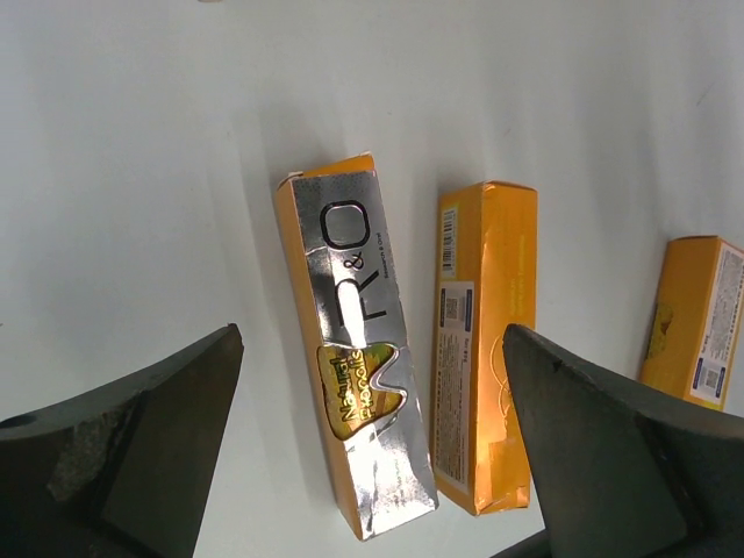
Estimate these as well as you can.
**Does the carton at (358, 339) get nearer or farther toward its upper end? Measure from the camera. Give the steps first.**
Ends: upper (325, 161); lower (394, 533)
Axis, lower to upper (right, down, forward): (-0.18, -0.98, -0.08)
Result: nearer

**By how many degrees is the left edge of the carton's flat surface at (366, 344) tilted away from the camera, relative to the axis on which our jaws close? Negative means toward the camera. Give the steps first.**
Normal (right, down, forward): (0.38, -0.01, -0.92)
Line between the fingertips: (1.00, -0.01, -0.01)
Result: -23

